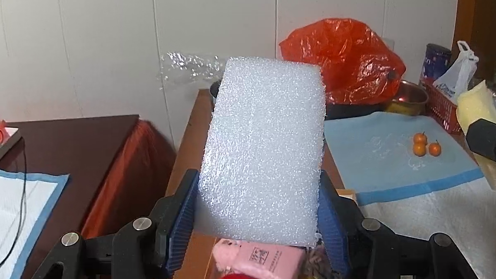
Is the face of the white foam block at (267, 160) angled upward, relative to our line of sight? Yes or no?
yes
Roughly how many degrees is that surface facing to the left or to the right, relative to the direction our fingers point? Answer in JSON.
{"direction": "left", "degrees": 1}
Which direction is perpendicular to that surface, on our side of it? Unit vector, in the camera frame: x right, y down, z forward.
(-0.02, -0.30, -0.96)
